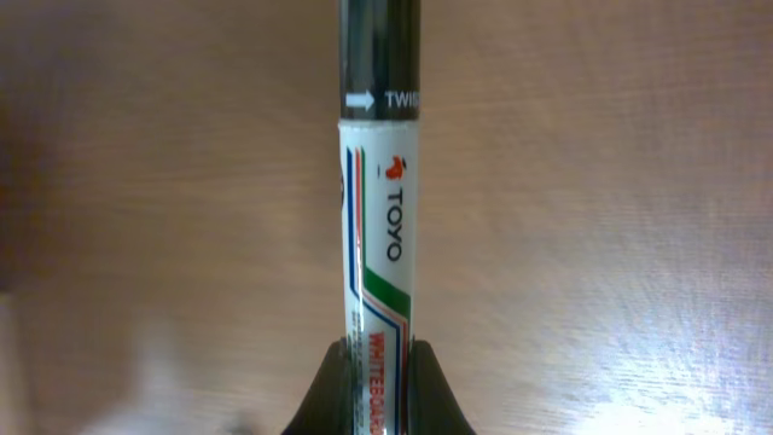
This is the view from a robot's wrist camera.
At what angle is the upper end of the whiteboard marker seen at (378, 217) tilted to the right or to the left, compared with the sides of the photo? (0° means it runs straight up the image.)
0°
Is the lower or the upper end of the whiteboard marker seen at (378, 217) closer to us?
The upper end
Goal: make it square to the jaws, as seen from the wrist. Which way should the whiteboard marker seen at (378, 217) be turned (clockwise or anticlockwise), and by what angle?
0°
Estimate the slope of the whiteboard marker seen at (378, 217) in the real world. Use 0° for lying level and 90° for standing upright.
3°
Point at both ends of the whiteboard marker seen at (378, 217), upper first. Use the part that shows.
(379, 0) and (377, 434)
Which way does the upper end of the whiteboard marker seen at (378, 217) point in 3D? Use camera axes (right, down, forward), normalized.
x=0.01, y=-0.97, z=-0.25
